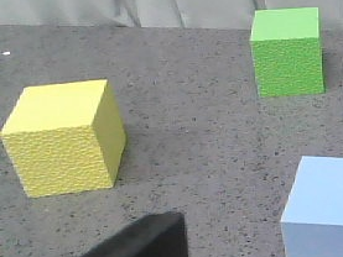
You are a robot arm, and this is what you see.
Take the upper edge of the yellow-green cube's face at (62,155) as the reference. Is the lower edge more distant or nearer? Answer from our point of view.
more distant
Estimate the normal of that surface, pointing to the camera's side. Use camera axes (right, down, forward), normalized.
x=-0.07, y=0.59, z=-0.81
